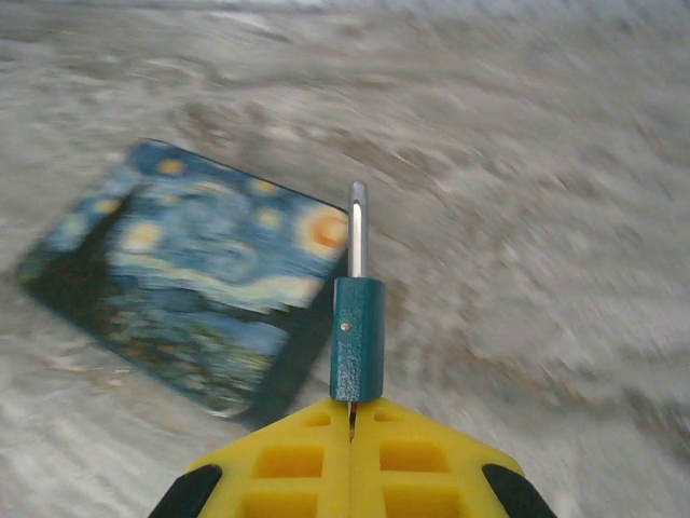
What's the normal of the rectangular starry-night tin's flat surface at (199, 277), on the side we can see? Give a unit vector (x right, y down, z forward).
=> x=-0.09, y=-0.51, z=-0.85
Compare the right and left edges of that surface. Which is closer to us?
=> the right edge
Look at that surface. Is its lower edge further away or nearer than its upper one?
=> nearer
